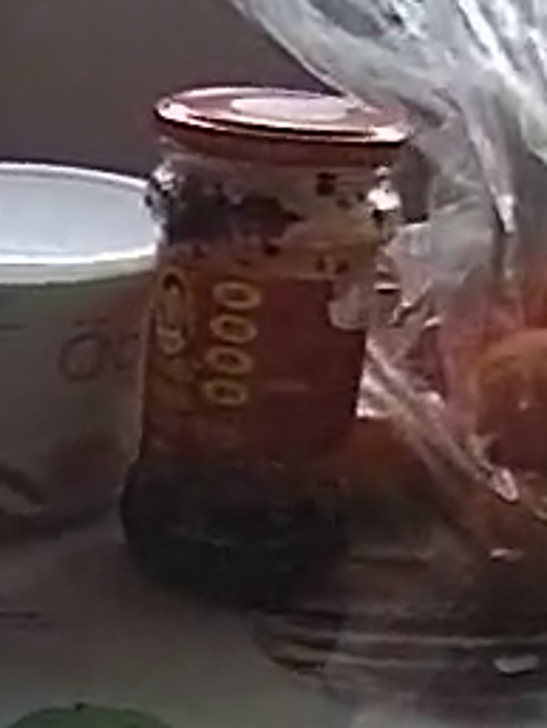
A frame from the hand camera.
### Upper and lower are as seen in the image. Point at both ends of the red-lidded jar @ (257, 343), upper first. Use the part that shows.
(293, 88) and (222, 600)

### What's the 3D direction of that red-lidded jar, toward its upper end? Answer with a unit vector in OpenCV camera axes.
(0.13, -0.93, -0.34)

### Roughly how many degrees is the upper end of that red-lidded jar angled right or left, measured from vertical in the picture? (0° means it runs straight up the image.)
right by 8 deg

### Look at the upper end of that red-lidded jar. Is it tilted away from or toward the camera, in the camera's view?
toward

